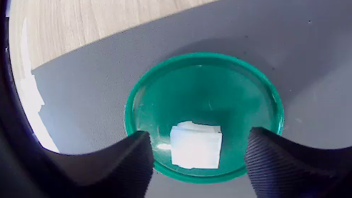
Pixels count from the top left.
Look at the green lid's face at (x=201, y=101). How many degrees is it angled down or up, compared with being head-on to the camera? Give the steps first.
Normal (right, down, forward): x=-0.13, y=0.29, z=-0.95
Result: down by 17 degrees
